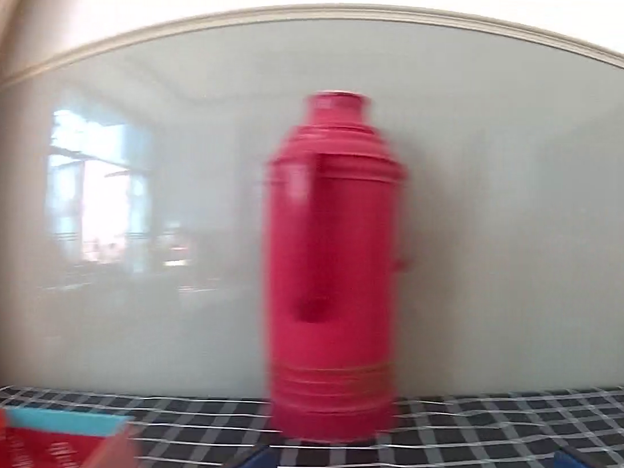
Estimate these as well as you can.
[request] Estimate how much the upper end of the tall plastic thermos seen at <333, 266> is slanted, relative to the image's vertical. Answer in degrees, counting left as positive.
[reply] -1
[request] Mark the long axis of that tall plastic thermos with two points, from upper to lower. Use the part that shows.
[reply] <341, 91> and <335, 442>
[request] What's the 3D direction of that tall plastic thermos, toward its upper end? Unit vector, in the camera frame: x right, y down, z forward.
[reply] (0.01, -1.00, 0.00)
